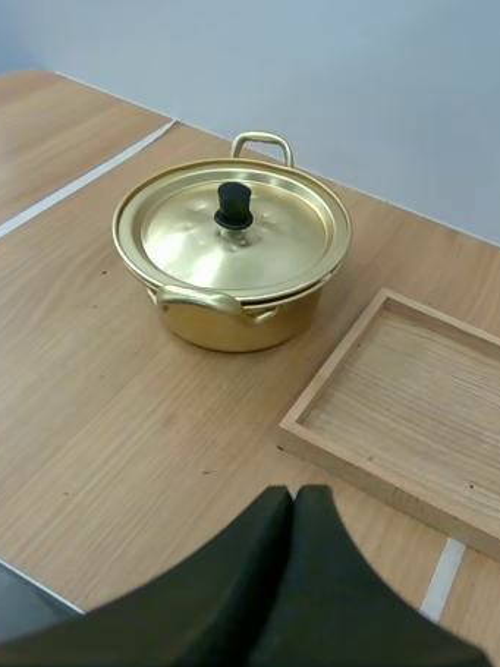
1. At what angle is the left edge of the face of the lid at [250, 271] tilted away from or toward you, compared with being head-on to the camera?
Away by 2 degrees.
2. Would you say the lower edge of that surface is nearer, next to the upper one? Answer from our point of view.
Yes.
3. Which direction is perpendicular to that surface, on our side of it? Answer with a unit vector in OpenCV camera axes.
[-0.03, -0.69, -0.73]
